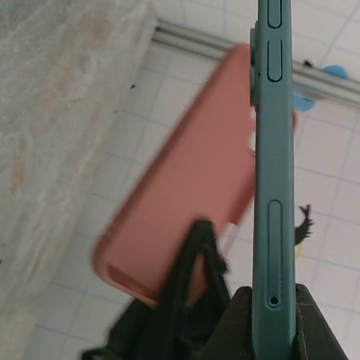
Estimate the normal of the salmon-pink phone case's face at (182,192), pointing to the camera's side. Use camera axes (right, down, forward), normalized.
x=0.65, y=0.24, z=-0.72

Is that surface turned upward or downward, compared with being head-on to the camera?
Downward.

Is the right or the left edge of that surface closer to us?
The left edge.

